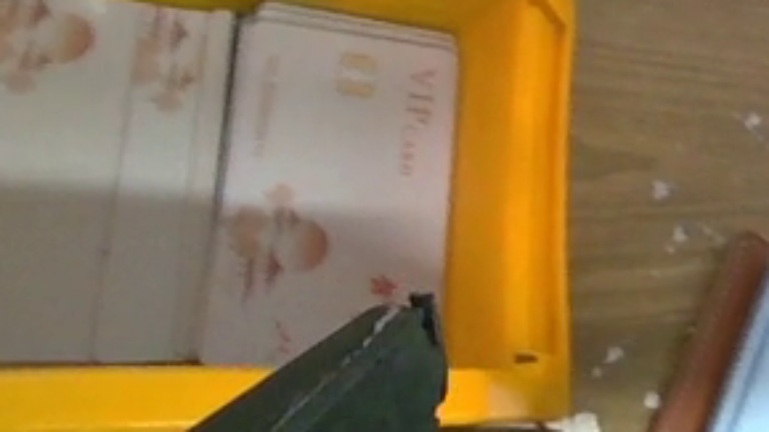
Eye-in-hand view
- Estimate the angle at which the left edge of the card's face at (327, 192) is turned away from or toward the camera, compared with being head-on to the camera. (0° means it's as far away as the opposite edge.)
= Toward the camera by 11°
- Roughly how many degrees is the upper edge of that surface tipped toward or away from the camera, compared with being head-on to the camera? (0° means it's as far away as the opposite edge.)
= Away from the camera by 13°
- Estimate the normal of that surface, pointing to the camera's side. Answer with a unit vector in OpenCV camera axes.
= (0.23, -0.20, -0.95)
